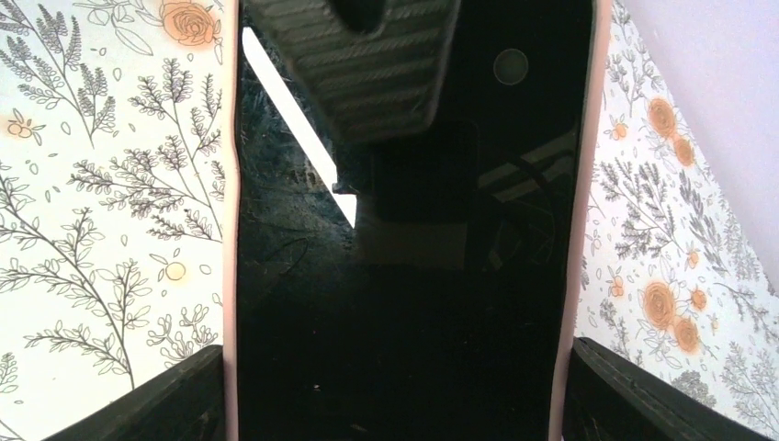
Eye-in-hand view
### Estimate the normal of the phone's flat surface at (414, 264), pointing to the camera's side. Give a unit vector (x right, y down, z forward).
[0.00, 0.09, -1.00]

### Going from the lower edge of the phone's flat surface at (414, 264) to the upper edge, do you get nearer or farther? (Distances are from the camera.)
Nearer

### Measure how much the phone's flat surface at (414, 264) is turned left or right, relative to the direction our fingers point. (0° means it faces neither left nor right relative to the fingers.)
2° right

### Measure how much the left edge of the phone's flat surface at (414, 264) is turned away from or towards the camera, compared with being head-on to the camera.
3° towards

